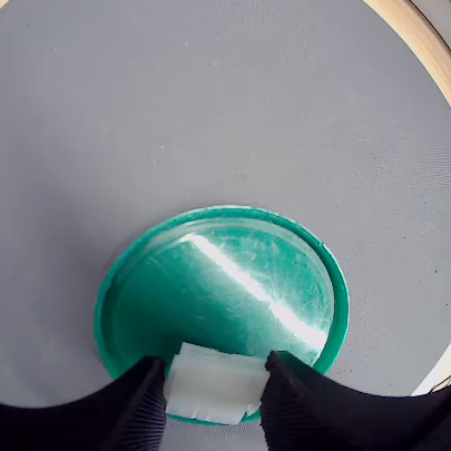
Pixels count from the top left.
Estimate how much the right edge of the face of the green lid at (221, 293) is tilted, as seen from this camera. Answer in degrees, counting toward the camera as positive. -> -6
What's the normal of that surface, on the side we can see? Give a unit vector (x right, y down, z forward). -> (0.12, 0.03, -0.99)
